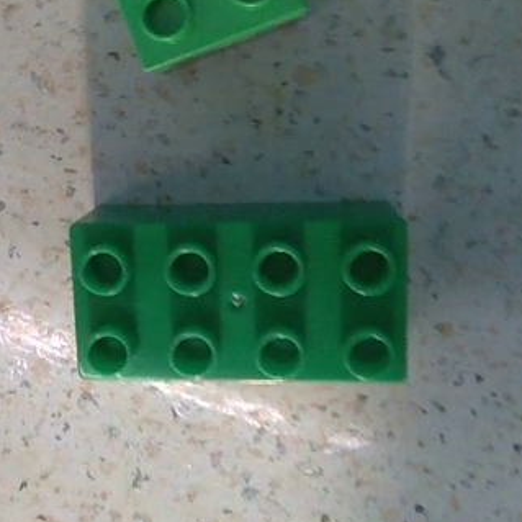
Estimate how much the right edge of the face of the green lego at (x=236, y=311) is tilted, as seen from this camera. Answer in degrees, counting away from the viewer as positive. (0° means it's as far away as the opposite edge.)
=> -3
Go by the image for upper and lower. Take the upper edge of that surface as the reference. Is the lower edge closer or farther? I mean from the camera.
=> Farther
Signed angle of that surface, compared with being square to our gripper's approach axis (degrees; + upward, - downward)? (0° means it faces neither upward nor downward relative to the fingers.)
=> 21
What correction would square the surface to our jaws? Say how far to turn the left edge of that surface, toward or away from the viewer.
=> Turn it 5 degrees toward the viewer
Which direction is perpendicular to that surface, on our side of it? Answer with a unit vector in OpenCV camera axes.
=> [-0.01, 0.25, -0.97]
